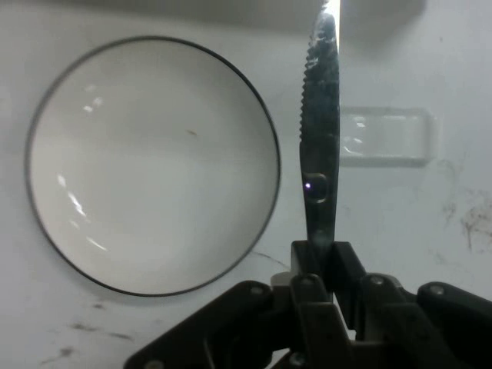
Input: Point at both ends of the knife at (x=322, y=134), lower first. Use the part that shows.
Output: (x=320, y=259) and (x=324, y=1)
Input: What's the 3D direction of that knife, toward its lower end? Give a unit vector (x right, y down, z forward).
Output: [0.01, 0.99, 0.13]
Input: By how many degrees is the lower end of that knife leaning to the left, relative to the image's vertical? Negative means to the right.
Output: 1
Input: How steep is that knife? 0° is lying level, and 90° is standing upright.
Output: 9°
